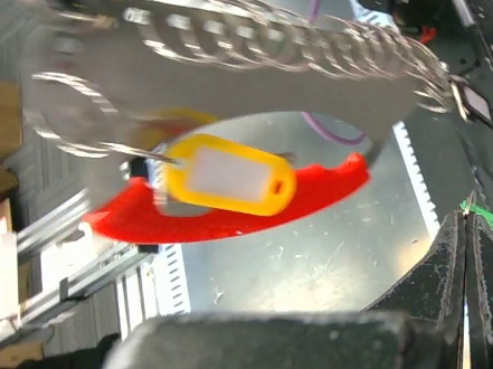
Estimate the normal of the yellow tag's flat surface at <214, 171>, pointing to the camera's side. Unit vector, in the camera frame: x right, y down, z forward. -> x=0.49, y=0.27, z=-0.83
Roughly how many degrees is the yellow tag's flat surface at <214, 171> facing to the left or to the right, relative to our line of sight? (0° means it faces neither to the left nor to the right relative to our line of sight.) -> Right by 27°.
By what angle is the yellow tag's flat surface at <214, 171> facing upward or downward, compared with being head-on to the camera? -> Down by 16°.
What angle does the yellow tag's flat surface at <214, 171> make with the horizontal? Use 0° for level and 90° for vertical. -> 81°.
